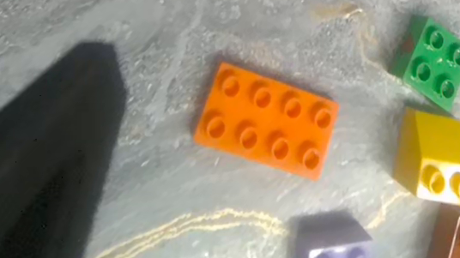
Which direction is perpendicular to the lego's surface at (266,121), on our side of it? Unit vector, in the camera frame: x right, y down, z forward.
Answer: [0.12, 0.19, -0.97]
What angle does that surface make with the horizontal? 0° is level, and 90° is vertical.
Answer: 2°
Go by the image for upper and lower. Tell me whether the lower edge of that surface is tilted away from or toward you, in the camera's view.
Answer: Away
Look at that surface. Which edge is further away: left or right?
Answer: Right
